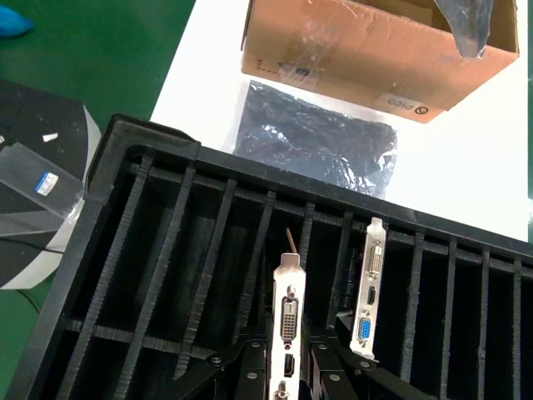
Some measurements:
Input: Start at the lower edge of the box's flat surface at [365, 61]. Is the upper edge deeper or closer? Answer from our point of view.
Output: closer
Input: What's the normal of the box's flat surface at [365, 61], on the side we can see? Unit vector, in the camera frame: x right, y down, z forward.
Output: (-0.19, 0.94, -0.28)
